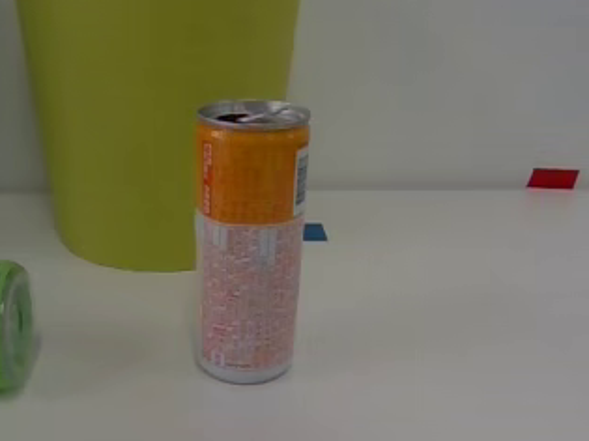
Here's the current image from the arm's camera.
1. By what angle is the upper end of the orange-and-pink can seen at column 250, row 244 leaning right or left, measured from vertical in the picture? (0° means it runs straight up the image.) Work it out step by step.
Ends: upper column 257, row 99; lower column 243, row 381
Result: 3° right
